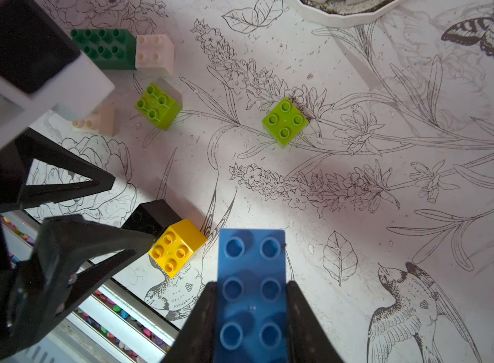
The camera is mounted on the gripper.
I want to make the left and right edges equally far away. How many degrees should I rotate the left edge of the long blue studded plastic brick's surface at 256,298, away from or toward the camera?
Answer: Turn it 2 deg away from the camera.
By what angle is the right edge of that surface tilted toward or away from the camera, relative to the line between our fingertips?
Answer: 1 deg away from the camera.
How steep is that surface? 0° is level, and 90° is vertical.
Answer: 16 deg.
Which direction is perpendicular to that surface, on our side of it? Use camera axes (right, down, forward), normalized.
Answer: x=0.00, y=-0.24, z=-0.97
